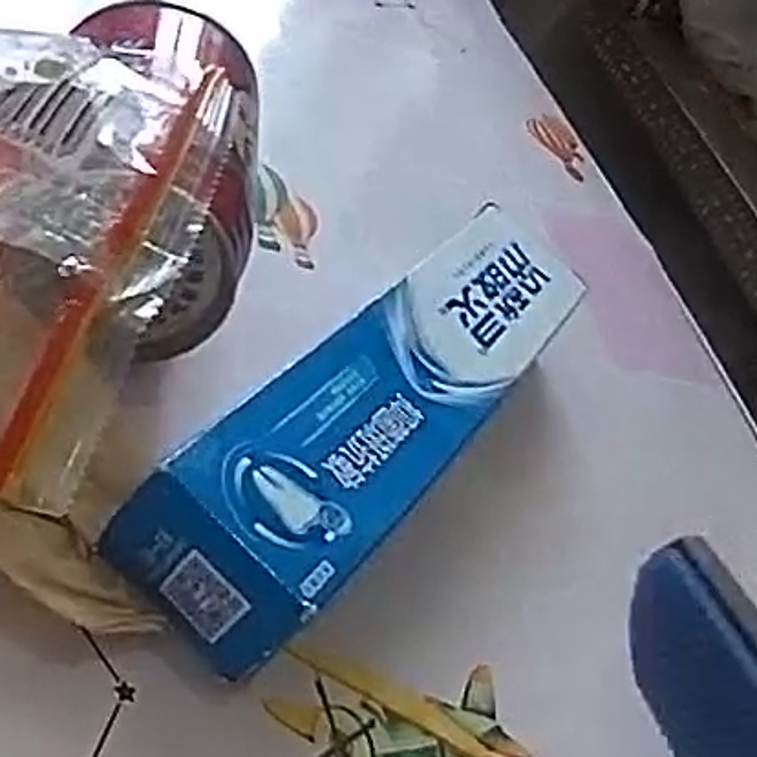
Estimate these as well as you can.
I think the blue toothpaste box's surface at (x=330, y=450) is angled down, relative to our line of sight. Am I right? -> no
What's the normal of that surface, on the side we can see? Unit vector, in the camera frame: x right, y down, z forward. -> x=0.53, y=-0.62, z=-0.57
